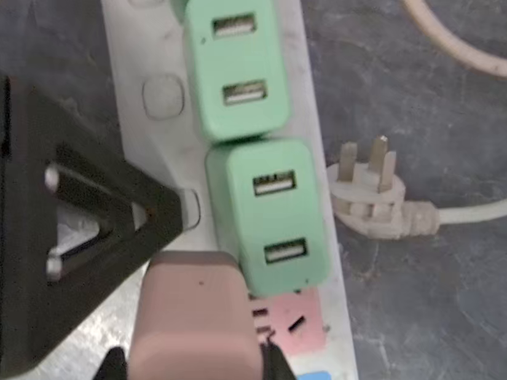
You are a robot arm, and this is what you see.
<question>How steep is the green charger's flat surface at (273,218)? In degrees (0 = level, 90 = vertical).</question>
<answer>1°.</answer>
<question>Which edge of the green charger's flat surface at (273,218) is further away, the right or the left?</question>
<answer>Right.</answer>
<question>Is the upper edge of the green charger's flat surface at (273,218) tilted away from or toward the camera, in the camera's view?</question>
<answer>Toward.</answer>
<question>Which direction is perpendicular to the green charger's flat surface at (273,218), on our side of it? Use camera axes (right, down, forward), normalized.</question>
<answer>(0.22, 0.11, -0.97)</answer>
